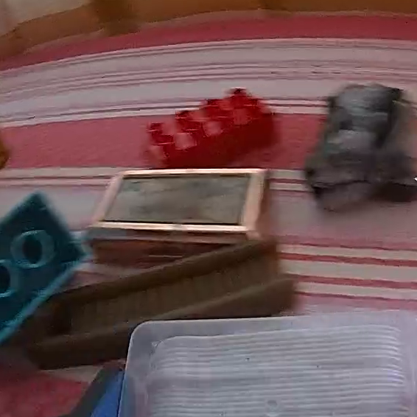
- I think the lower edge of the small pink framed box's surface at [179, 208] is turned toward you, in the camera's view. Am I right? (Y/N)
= Y
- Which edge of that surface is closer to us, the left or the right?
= the right edge
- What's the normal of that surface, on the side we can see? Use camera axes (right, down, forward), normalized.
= [-0.19, -0.71, -0.68]
